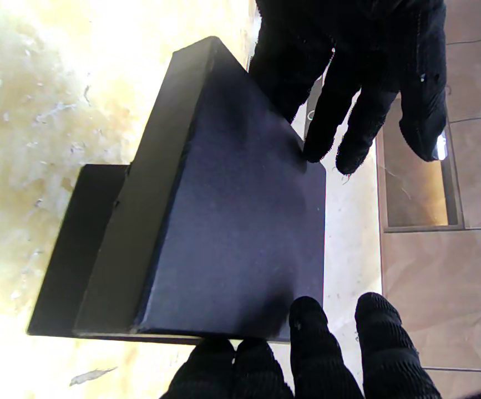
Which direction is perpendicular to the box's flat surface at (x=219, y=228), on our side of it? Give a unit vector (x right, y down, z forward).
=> (0.78, -0.19, -0.60)
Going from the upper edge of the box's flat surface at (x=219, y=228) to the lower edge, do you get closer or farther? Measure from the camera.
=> closer
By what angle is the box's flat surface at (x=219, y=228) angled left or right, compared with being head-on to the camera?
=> 48 degrees right
